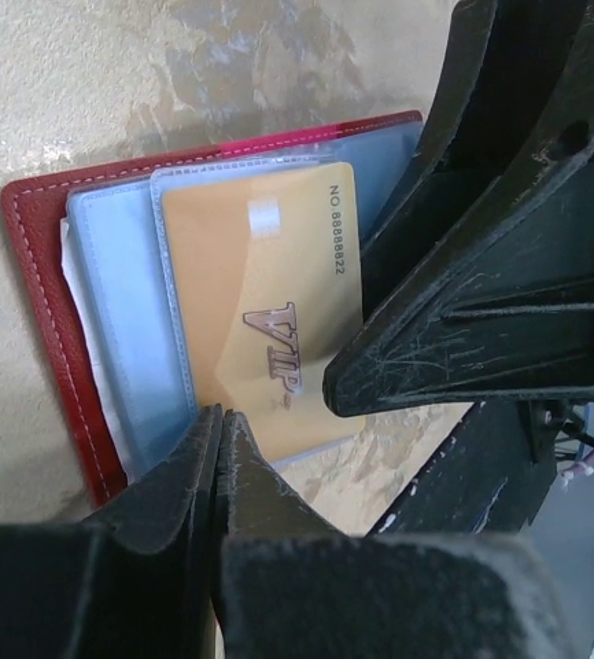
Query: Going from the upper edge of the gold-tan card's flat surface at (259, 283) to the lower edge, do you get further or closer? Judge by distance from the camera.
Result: further
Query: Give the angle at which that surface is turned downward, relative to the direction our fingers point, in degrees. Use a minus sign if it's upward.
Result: -33
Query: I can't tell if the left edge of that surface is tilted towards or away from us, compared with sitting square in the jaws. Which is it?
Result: towards
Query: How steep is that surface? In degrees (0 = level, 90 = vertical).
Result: 31°
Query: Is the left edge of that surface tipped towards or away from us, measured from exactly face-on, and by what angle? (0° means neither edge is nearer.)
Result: 15° towards
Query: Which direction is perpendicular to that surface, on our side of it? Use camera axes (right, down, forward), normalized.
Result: x=0.33, y=0.26, z=-0.91
